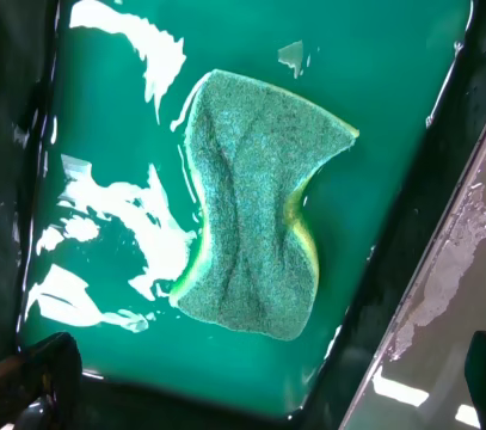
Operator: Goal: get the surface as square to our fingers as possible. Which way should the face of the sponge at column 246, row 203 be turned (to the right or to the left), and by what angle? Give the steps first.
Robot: Normal (right, down, forward): (-0.10, 0.30, -0.95)
Fingers: (0.08, -0.44, 0.90)
Result: turn it to the right by 1°
